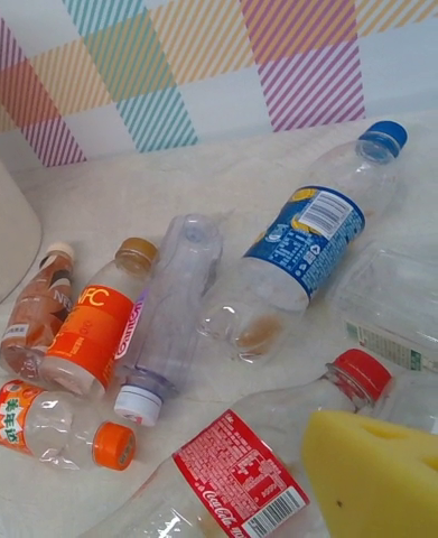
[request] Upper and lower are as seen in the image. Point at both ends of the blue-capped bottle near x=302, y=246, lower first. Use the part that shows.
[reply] x=224, y=349 and x=396, y=123
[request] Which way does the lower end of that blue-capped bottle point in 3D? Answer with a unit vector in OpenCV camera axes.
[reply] x=-0.56, y=0.74, z=-0.36
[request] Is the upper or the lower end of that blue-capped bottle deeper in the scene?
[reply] The upper end.
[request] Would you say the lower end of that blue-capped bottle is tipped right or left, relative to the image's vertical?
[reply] Left.
